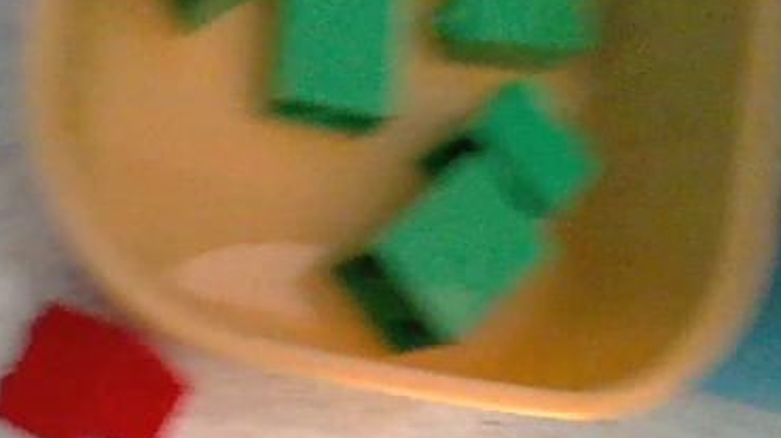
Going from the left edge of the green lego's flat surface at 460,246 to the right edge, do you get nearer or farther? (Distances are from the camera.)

farther

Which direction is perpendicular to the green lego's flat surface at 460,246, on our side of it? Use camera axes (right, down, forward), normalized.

[0.43, -0.25, -0.87]

